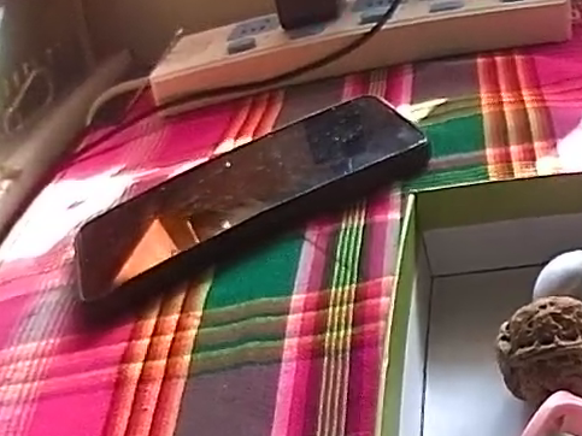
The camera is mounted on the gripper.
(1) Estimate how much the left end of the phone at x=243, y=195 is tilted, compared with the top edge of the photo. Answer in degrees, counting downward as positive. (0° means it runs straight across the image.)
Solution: 26
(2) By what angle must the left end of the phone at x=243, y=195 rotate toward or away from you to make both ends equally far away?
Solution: Turn it 6 deg away from me
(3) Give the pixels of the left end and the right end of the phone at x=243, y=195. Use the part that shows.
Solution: x=75, y=286 and x=420, y=117
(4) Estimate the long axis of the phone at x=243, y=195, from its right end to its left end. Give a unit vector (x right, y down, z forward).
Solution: (-0.90, 0.41, -0.14)
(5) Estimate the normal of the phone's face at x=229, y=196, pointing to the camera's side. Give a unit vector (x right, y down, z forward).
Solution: (-0.29, -0.81, -0.50)
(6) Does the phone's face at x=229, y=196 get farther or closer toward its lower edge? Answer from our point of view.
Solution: Closer
